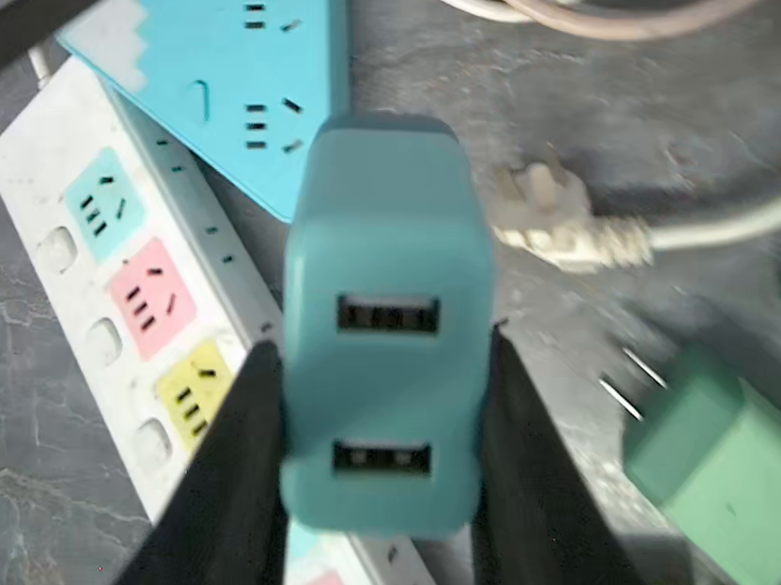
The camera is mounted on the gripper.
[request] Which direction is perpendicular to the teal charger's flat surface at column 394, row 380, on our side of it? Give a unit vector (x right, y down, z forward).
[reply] (-0.03, 0.43, -0.90)
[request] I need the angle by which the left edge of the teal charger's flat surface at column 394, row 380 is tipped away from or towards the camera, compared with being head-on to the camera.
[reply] 2 degrees away from the camera
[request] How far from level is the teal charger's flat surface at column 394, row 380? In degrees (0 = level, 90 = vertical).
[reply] 19 degrees
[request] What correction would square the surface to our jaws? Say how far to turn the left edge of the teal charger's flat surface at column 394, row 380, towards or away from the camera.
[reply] Turn it 4 degrees towards the camera
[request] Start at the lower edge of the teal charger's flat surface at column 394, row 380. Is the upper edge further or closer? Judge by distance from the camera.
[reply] Closer
